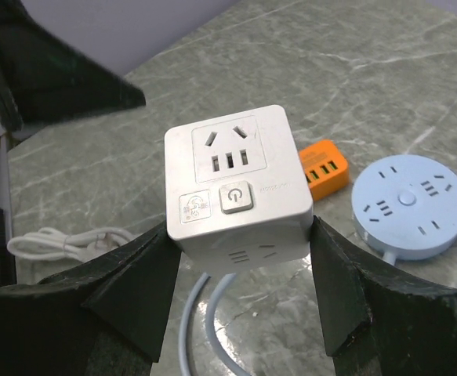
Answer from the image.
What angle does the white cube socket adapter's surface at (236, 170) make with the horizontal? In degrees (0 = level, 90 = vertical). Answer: 9°
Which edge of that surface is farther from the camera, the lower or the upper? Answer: The upper edge
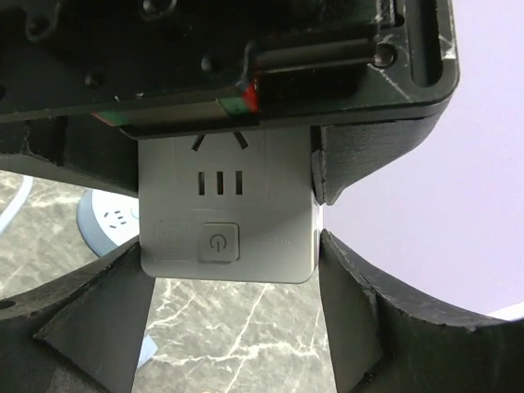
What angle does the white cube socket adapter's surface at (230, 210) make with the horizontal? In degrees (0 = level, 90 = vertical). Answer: 74°
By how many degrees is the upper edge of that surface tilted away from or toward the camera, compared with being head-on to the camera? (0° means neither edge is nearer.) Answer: 2° toward the camera
